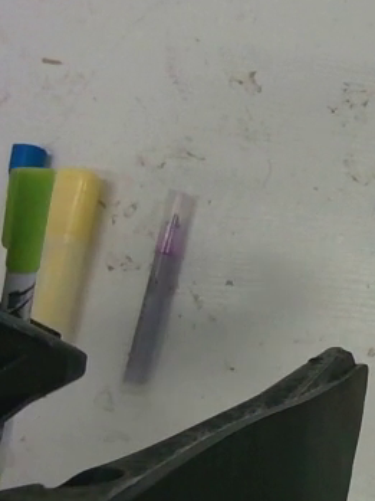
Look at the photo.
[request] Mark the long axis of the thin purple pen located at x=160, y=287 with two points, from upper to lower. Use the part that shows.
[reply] x=184, y=192 and x=136, y=385
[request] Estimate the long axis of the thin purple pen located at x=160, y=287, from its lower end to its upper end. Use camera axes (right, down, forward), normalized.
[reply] [0.23, -0.97, 0.08]
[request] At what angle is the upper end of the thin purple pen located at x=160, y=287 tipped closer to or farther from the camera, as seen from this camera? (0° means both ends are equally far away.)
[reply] farther by 1 deg
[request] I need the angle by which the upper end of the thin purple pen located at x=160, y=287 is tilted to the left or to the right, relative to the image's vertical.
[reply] right by 14 deg
